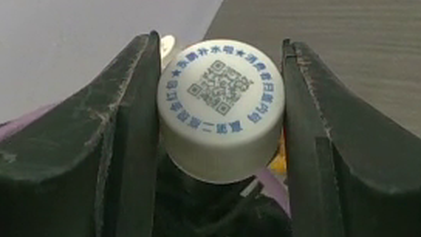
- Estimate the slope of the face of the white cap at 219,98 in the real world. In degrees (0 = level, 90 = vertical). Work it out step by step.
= Normal (right, down, forward): (0.00, -0.55, -0.84)
Up: (-0.65, -0.46, -0.61)
Result: 41°
